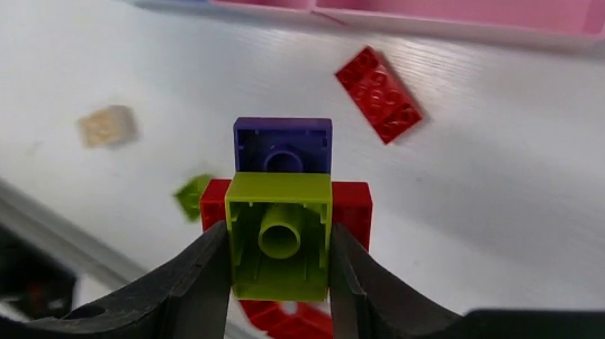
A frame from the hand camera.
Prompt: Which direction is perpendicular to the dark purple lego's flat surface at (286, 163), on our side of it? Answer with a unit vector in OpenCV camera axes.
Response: [-0.08, 0.41, -0.91]

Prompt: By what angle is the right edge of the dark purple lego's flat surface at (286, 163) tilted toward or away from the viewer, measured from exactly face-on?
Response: toward by 7°

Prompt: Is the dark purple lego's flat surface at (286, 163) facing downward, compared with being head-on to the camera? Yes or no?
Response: yes

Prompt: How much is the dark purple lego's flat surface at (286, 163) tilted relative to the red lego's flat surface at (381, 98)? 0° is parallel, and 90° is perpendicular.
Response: 24°

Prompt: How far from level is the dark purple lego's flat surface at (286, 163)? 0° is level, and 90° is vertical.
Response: 25°

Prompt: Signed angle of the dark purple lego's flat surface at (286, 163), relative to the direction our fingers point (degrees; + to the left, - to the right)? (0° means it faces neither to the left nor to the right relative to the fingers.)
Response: 5

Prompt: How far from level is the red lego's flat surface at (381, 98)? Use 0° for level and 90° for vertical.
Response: 2°

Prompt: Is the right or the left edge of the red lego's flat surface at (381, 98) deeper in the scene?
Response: left

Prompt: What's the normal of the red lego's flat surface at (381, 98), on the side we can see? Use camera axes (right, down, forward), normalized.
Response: [-0.41, 0.15, -0.90]

